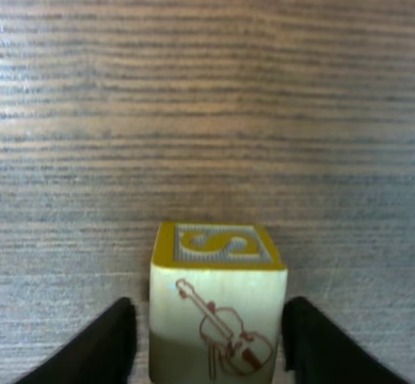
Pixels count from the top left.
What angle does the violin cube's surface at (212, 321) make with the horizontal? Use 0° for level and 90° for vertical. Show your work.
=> Normal (right, down, forward): x=0.01, y=0.16, z=-0.99
Up: x=0.05, y=0.25, z=-0.97
Result: 6 degrees
